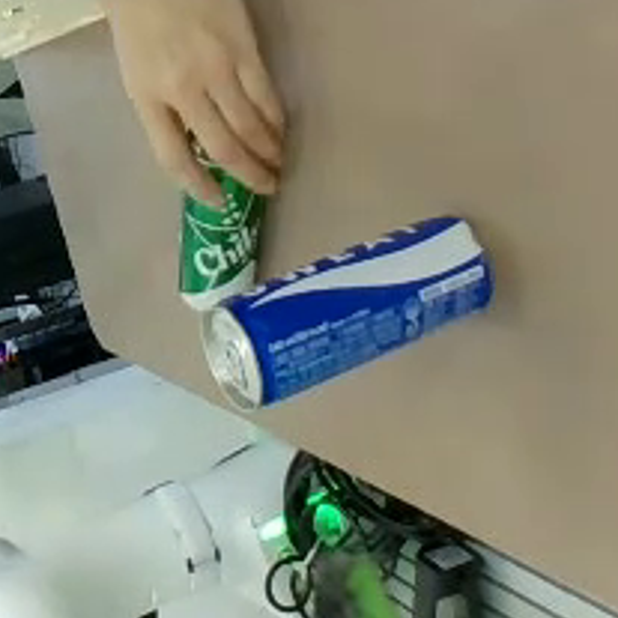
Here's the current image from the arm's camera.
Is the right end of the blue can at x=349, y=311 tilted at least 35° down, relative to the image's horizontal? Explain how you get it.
Ends: right x=483, y=252; left x=214, y=369
Result: No.

